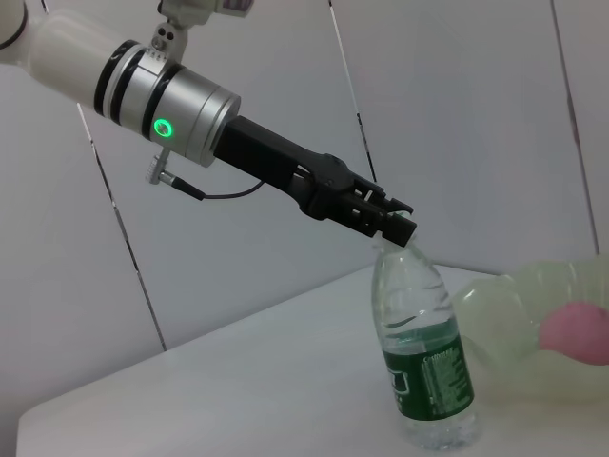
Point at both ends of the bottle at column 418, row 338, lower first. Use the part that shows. column 449, row 451 and column 389, row 235
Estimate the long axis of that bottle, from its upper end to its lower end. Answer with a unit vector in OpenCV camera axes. x=0.27, y=0.96, z=0.06
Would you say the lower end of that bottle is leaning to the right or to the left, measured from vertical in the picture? to the right
